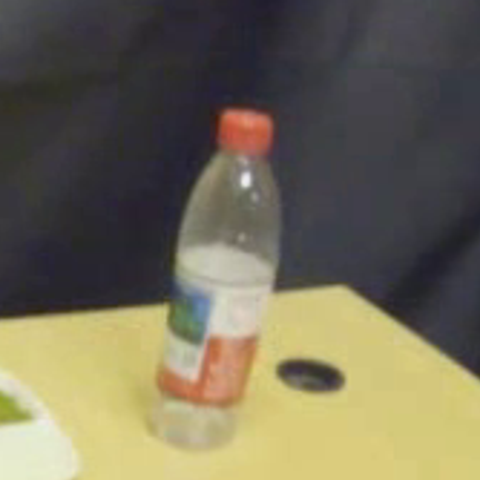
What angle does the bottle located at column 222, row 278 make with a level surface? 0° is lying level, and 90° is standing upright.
84 degrees.
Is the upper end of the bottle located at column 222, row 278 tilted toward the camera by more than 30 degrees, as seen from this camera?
No.
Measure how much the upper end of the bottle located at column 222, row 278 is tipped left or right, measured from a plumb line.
0 degrees.
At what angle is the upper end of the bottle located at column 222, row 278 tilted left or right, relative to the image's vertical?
9 degrees right.
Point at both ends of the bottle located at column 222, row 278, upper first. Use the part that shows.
column 243, row 108 and column 186, row 447
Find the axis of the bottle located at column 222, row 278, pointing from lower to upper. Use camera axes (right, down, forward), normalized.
[0.15, -0.97, -0.20]
